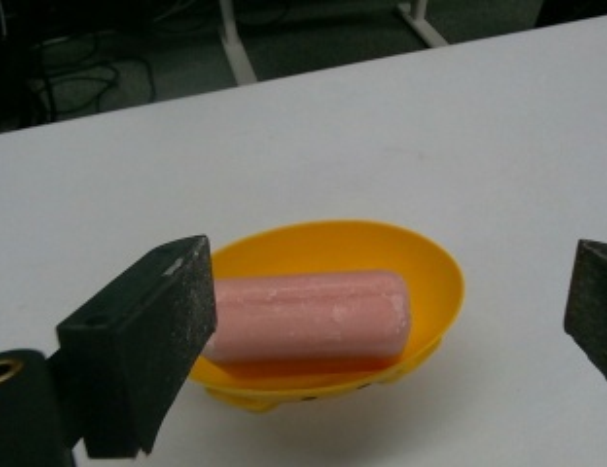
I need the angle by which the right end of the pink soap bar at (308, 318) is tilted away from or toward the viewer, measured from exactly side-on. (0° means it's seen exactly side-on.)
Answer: 6 deg toward
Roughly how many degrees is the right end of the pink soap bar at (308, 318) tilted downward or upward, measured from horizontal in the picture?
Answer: 1 deg up
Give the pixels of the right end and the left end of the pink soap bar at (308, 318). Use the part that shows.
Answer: (409, 316) and (203, 321)
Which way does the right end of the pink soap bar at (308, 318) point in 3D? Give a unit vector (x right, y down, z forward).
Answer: x=0.99, y=-0.03, z=-0.10
